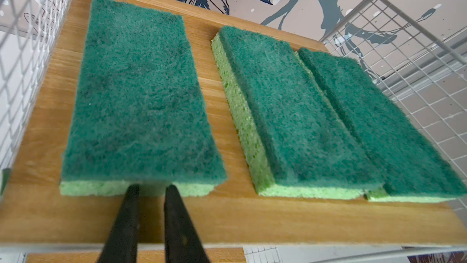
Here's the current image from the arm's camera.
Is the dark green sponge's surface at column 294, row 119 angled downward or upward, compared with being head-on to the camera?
up

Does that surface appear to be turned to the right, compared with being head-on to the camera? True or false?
true

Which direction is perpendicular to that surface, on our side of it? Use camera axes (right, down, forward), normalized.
(0.53, -0.48, -0.70)

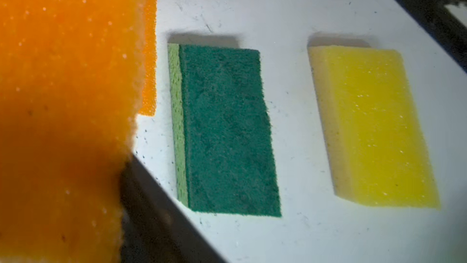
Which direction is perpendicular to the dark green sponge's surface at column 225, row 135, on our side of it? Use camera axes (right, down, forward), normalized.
(0.62, 0.08, -0.78)

